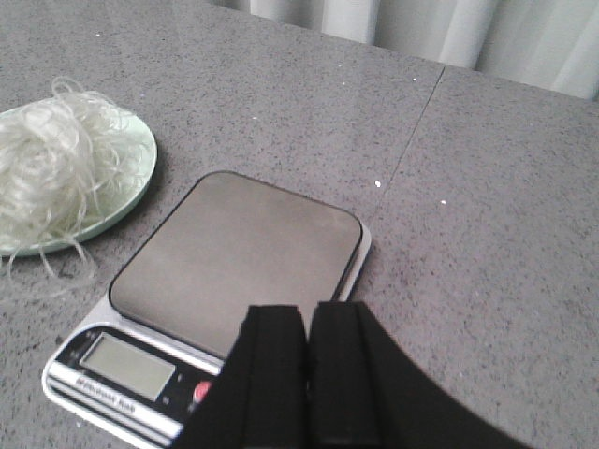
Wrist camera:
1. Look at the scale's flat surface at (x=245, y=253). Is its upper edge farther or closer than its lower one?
Farther.
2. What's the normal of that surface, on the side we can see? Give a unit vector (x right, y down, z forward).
(0.04, -0.63, -0.77)
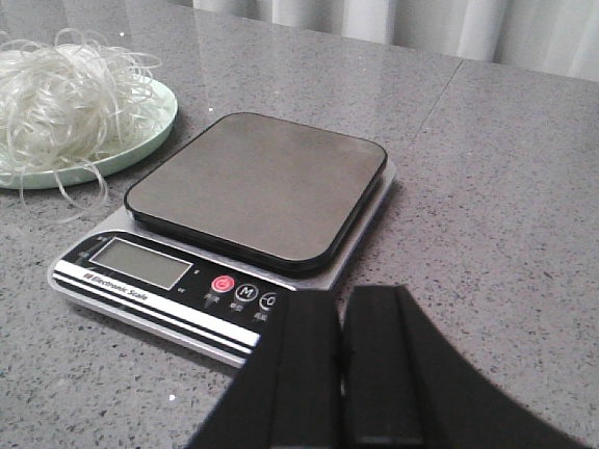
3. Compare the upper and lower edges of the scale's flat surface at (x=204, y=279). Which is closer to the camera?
Lower.
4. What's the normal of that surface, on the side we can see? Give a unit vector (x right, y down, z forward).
(-0.03, -0.70, -0.71)
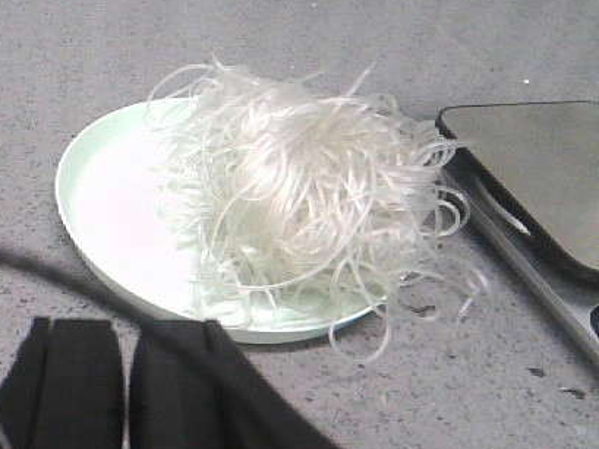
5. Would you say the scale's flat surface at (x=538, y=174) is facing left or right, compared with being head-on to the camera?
Right.
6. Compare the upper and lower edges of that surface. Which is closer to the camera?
Lower.
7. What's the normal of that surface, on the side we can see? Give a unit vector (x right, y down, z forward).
(0.26, -0.74, -0.62)
